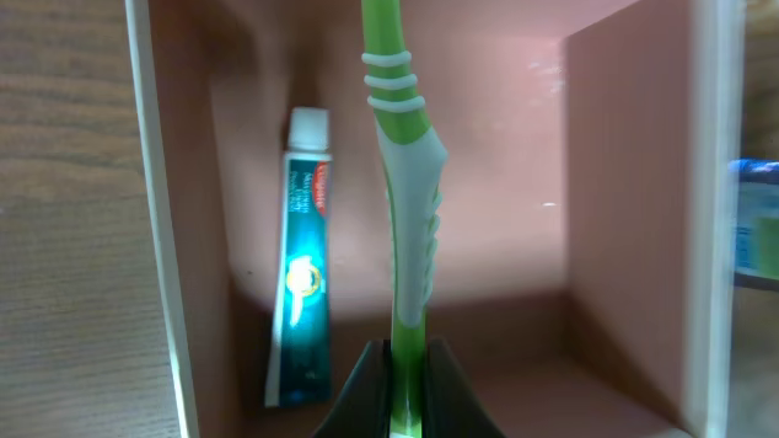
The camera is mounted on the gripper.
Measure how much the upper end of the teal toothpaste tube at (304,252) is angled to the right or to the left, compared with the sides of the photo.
2 degrees to the right

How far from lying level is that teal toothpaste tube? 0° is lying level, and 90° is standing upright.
6 degrees

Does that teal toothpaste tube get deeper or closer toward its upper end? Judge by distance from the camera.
closer

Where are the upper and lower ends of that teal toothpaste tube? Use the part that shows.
(311,108) and (298,406)

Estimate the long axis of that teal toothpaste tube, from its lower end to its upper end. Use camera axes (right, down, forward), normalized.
(0.09, -0.98, -0.20)

